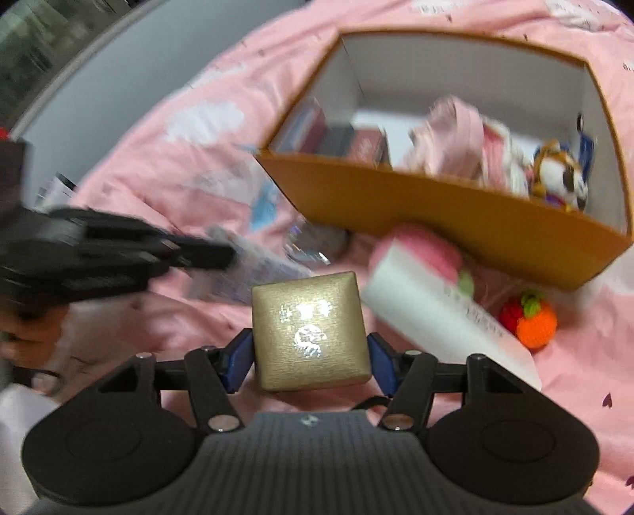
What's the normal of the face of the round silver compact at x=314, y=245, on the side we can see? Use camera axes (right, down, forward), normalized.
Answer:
(-0.27, -0.35, -0.90)
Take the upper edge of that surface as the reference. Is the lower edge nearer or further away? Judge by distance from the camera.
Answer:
Nearer.
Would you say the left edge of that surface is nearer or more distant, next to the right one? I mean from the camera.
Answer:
More distant.
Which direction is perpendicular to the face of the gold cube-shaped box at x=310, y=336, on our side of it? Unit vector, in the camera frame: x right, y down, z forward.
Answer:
(-0.07, -0.49, -0.87)
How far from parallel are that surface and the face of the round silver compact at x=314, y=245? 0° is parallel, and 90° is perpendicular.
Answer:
15 deg.
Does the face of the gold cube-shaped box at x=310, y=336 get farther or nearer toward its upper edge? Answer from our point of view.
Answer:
Farther.
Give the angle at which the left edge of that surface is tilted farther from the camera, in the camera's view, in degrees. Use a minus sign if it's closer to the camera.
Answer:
5
